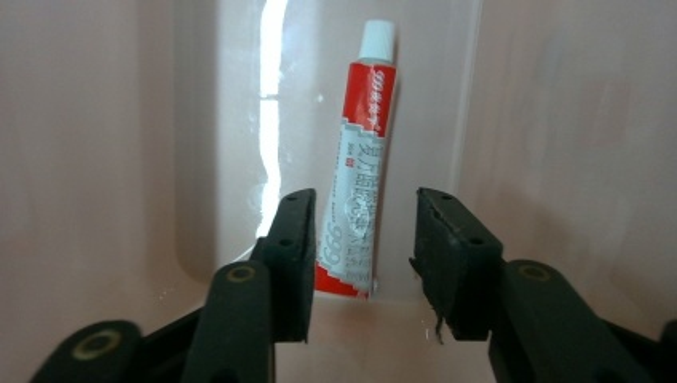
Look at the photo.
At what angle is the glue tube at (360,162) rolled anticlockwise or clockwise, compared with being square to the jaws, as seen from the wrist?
clockwise by 8 degrees
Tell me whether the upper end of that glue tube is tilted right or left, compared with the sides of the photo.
right
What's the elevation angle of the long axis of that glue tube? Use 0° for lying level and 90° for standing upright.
1 degree
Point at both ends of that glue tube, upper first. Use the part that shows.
(381,19) and (340,295)
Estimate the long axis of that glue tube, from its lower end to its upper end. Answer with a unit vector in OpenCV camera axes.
x=0.13, y=-0.97, z=-0.21
